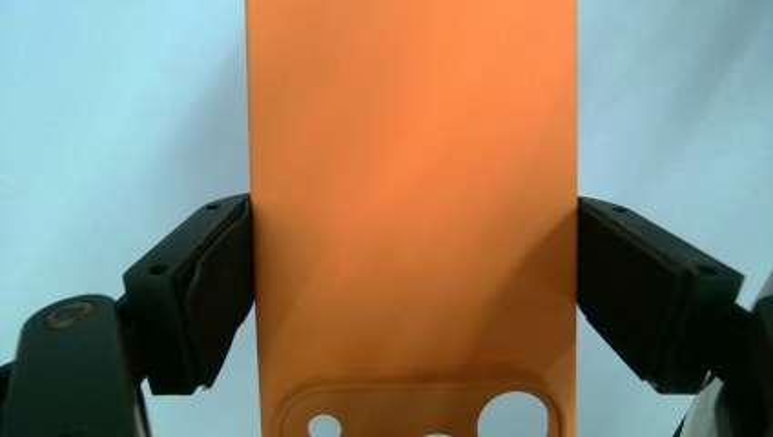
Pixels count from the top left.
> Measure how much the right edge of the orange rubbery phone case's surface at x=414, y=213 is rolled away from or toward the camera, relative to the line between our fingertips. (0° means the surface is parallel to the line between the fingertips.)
away from the camera by 2 degrees
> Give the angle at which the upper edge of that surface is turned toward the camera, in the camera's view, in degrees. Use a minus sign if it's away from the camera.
2
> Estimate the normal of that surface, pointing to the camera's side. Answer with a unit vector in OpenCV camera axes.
x=0.03, y=0.05, z=-1.00
